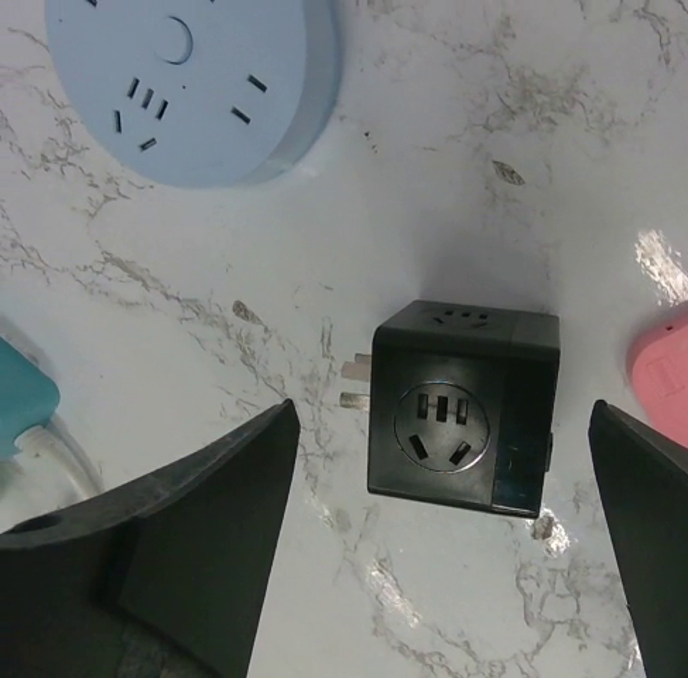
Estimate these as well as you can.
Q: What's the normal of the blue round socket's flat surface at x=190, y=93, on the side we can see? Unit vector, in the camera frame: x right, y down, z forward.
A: x=-0.37, y=0.33, z=-0.87
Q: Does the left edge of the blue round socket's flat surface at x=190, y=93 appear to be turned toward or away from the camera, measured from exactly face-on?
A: away from the camera
